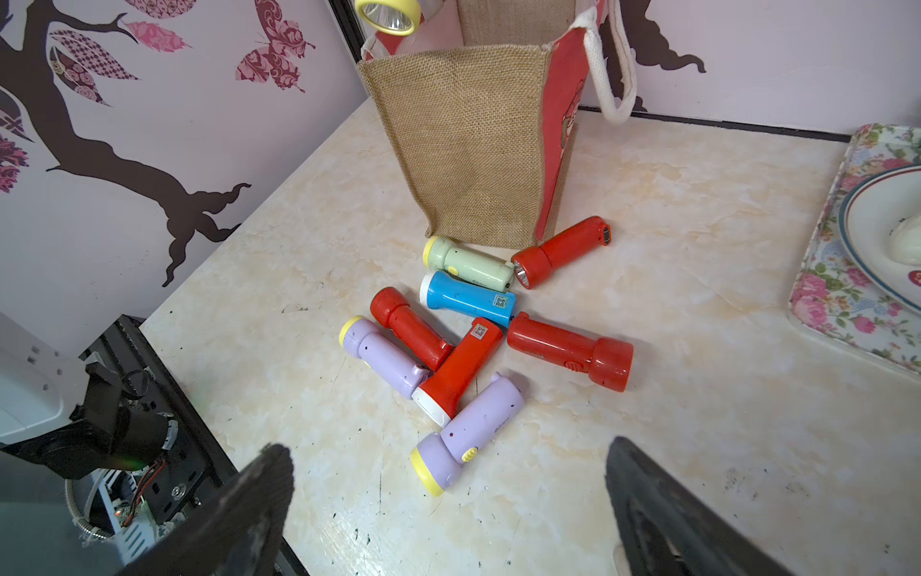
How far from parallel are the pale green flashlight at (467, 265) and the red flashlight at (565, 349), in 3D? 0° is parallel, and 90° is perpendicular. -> 12°.
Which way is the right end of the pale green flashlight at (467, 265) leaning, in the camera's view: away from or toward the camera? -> Toward the camera.
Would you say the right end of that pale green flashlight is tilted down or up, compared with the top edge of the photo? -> Down.
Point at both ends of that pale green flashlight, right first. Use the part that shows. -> (510, 284) and (425, 246)
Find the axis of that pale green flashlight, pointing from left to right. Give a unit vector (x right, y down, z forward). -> (0.86, 0.39, -0.34)
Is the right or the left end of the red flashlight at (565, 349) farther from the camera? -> The left end.
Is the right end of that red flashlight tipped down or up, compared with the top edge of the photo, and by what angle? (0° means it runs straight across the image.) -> Down by 19°.
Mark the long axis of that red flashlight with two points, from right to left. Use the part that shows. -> (629, 371) and (508, 329)
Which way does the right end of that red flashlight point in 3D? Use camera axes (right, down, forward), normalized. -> (0.84, 0.24, -0.49)
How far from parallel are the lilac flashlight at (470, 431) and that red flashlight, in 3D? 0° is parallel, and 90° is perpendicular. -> 67°.
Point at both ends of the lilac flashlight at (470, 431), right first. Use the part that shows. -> (516, 387) and (420, 479)
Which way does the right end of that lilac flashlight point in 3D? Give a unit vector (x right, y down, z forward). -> (0.77, -0.58, 0.26)
